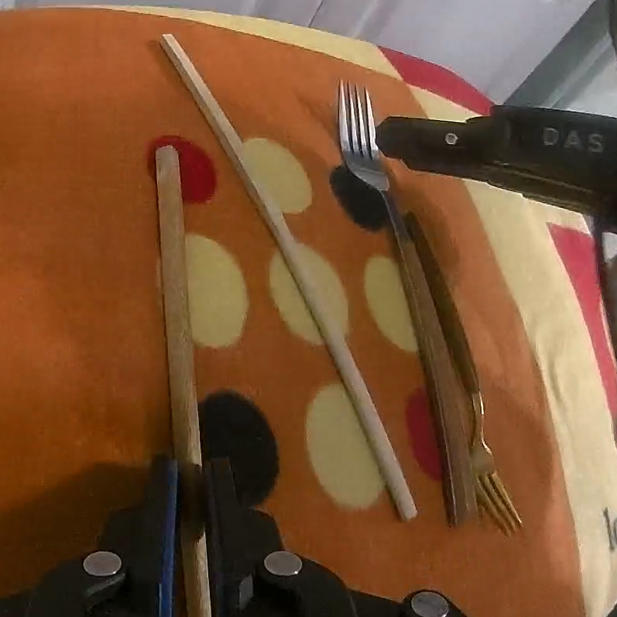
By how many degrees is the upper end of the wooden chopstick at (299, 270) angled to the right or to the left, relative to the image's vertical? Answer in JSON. {"direction": "left", "degrees": 27}
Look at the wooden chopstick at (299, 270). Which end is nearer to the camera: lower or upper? the lower end
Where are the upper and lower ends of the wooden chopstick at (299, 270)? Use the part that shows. (162, 36) and (408, 519)
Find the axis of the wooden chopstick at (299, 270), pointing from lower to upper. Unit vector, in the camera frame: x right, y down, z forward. [-0.42, -0.88, 0.23]
